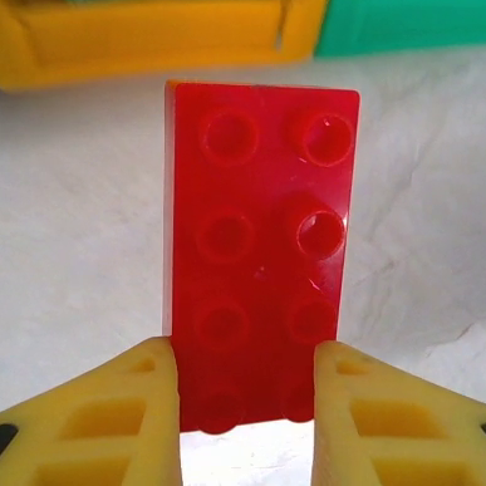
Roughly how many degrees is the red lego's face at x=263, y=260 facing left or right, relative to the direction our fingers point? 11 degrees right.
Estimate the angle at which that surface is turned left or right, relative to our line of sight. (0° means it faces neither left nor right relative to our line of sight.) 14 degrees right.
